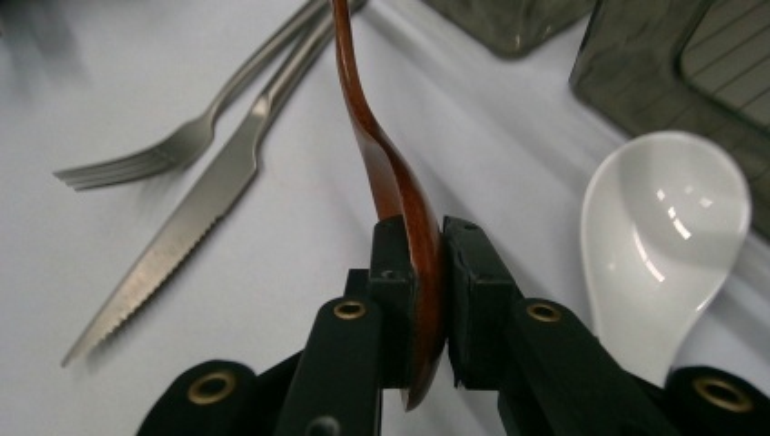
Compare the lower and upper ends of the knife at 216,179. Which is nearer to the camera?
the lower end

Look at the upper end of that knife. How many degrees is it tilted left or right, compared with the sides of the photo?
right by 35°

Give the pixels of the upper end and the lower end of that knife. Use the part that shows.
334,14 and 80,372

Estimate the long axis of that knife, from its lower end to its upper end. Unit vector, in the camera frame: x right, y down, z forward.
(0.41, -0.83, 0.37)

